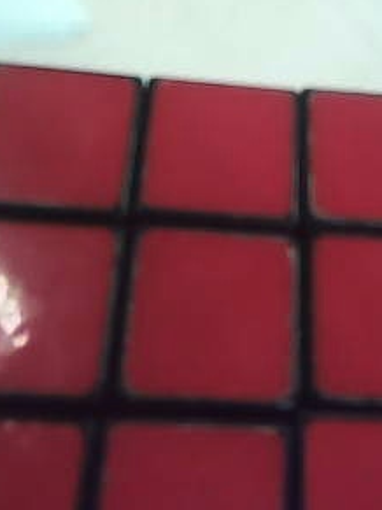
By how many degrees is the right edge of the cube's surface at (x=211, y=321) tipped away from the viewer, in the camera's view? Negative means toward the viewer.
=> 6
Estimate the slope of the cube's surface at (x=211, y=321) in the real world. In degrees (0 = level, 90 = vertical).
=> 32°
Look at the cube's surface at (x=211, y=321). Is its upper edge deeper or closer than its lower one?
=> deeper
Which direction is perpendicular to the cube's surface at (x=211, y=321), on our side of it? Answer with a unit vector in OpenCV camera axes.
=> [0.07, -0.29, -0.95]
